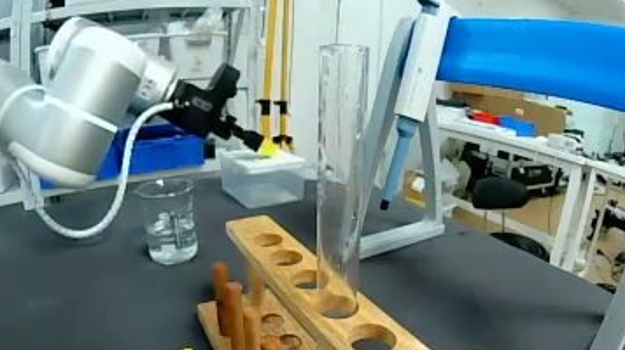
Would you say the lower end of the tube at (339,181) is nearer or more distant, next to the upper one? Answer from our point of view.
more distant
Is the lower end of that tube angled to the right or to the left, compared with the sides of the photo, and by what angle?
left by 3 degrees
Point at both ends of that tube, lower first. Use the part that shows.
(333,317) and (345,45)
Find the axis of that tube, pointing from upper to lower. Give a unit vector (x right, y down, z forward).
[-0.02, 0.96, 0.29]
